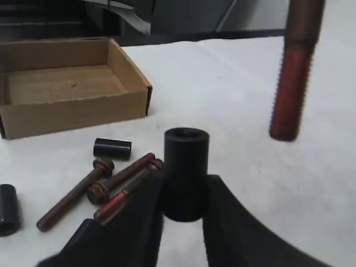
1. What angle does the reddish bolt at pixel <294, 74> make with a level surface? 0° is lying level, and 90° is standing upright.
77°
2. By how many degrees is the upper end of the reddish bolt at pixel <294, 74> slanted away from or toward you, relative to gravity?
4° away
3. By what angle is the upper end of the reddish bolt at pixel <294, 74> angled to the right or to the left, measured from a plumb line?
13° left
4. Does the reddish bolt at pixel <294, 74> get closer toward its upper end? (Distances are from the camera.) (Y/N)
Y
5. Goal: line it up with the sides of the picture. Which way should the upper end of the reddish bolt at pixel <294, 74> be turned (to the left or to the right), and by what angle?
turn it 9° left
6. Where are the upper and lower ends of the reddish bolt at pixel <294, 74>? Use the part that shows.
<306, 0> and <283, 141>
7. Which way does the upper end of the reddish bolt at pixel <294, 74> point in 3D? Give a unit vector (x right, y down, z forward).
x=-0.03, y=-0.88, z=-0.47
